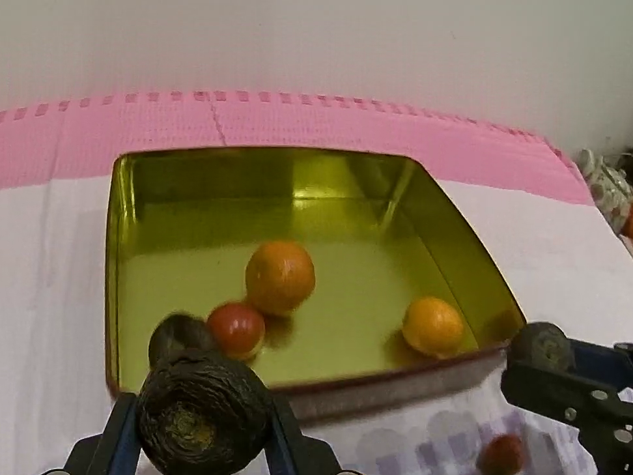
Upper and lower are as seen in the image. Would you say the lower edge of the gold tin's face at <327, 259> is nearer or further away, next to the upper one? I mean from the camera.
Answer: nearer
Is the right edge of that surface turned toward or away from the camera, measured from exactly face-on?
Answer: away from the camera
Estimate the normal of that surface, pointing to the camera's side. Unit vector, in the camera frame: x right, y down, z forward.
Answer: x=0.25, y=-0.71, z=-0.65
